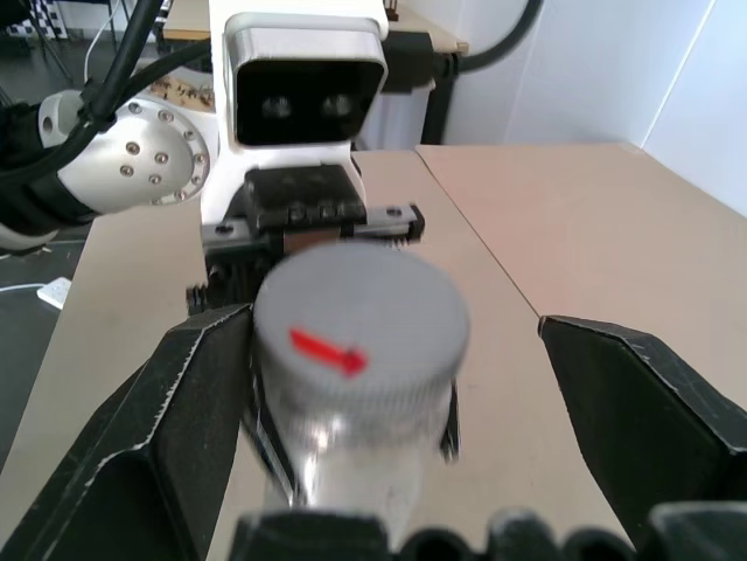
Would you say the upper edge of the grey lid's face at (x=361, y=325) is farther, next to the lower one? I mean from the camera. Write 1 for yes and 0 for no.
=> 1
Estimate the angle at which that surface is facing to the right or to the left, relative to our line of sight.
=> 5 degrees right
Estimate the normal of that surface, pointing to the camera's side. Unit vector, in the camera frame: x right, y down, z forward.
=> (0.08, -0.77, -0.63)
